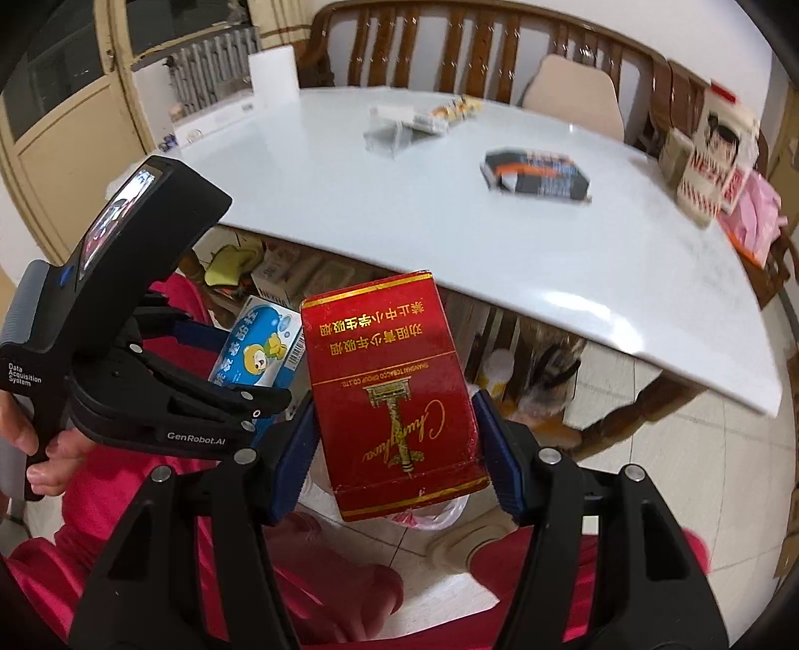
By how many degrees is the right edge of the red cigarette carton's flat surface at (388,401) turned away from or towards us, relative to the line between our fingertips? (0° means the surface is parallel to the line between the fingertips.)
Towards us by 2°.
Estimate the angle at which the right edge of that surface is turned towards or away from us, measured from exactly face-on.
Towards us by 3°.
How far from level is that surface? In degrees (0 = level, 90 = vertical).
16°.
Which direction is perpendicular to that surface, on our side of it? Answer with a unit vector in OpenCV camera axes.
x=-0.02, y=-0.31, z=-0.95
